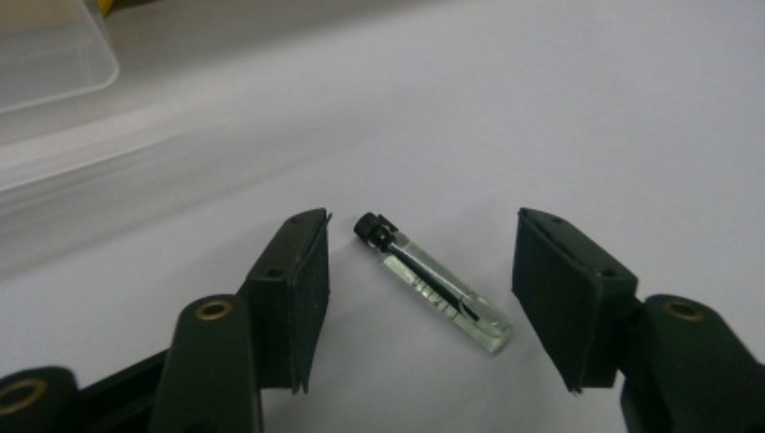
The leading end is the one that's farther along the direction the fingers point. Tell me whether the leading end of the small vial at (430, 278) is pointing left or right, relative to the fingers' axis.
Left

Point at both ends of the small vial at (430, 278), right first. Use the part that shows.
(504, 342) and (362, 219)

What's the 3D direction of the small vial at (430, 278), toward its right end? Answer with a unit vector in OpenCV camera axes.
(0.74, 0.63, -0.24)

